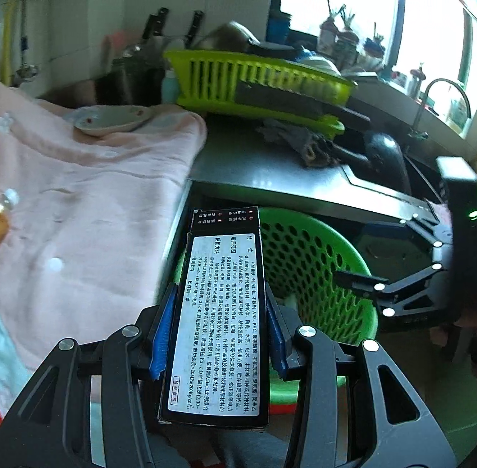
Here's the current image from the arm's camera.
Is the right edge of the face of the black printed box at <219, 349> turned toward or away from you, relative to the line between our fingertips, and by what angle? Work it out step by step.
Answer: Normal (right, down, forward): x=-0.05, y=-0.74, z=-0.68
Line between the fingertips: x=0.99, y=0.01, z=0.10
Result: toward by 7 deg
